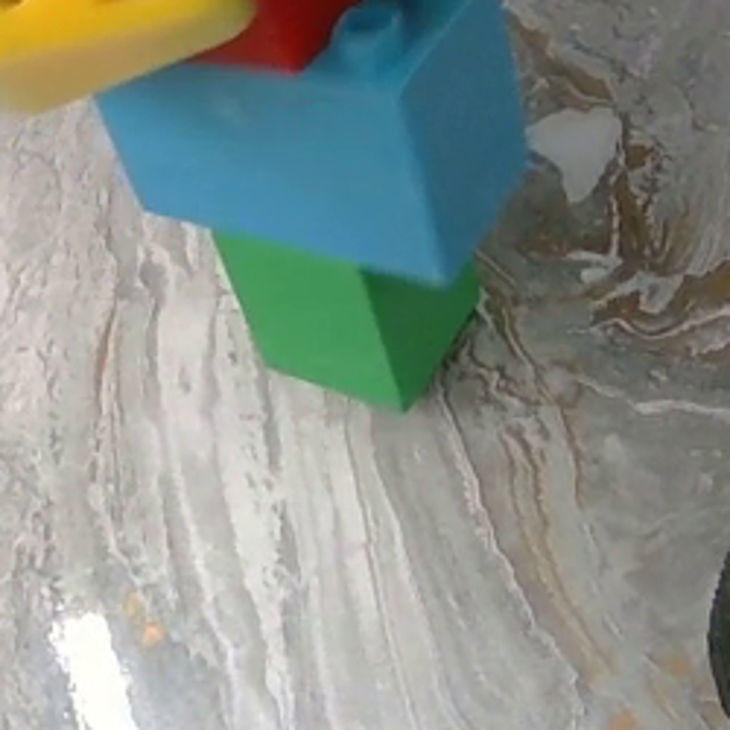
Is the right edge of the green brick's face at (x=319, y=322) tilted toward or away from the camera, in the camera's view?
toward
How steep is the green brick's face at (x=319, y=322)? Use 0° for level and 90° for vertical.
74 degrees
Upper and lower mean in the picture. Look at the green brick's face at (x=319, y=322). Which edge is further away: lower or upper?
lower
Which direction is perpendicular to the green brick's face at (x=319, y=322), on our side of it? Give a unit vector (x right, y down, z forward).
(-0.51, 0.74, -0.43)
